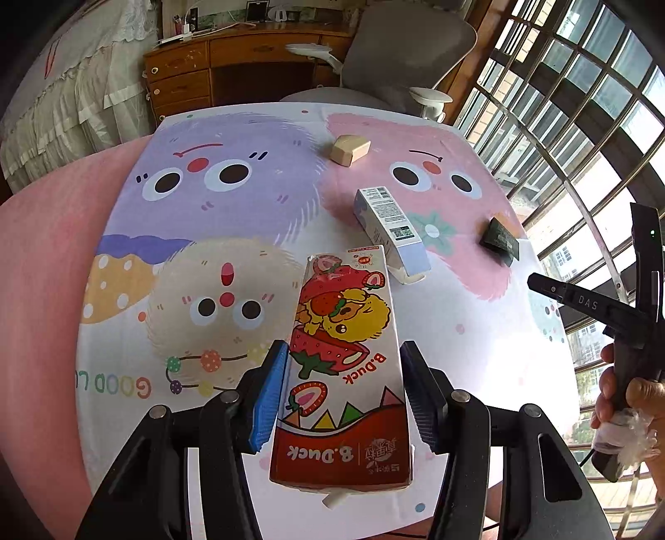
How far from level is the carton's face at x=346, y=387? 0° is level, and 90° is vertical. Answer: 27 degrees
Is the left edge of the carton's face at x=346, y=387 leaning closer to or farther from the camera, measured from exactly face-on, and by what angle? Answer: 6 degrees farther from the camera
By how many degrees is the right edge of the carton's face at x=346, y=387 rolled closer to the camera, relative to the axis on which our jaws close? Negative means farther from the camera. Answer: 7
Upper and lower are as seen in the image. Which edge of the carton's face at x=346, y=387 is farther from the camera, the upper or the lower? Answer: the upper edge
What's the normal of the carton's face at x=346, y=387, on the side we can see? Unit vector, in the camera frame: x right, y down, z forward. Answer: (-0.13, -0.77, -0.62)
